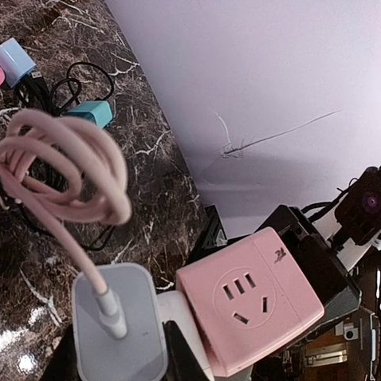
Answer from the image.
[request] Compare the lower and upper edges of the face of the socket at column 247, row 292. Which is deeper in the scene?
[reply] the upper edge
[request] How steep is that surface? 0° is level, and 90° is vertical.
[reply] 65°
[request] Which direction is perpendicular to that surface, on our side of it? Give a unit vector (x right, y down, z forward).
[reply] [-0.03, -0.58, -0.81]
